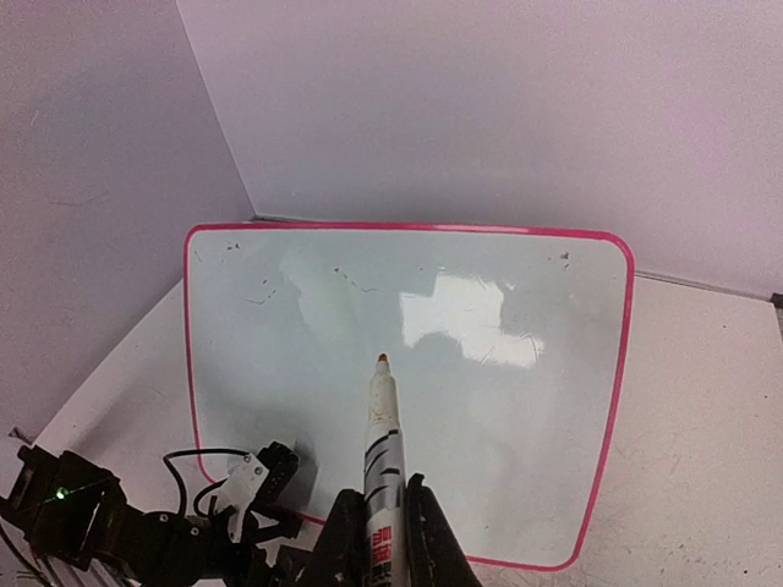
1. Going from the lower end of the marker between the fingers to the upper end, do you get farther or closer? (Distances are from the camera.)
farther
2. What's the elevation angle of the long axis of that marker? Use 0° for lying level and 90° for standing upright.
14°
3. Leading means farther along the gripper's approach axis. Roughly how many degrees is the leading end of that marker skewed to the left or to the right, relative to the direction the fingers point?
0°
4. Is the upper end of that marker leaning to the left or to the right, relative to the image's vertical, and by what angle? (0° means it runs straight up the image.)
0°
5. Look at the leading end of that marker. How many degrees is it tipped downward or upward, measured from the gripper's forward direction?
1° upward
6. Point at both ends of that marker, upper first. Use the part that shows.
(386, 354) and (387, 586)
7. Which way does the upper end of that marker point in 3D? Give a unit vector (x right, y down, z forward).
[-0.02, -0.46, 0.89]
